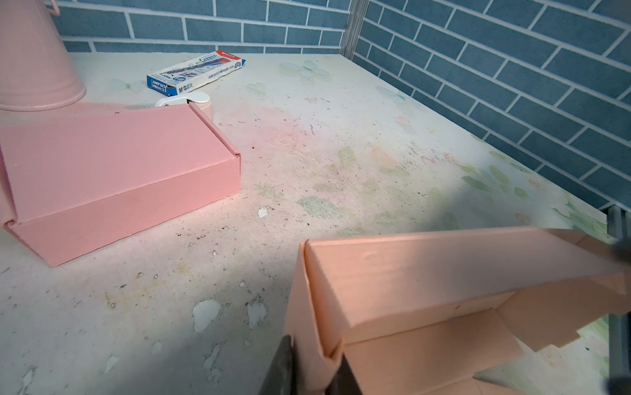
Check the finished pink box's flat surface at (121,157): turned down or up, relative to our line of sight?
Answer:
Up.
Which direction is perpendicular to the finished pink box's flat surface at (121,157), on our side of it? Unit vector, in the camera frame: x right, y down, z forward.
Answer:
x=0.26, y=-0.70, z=-0.67
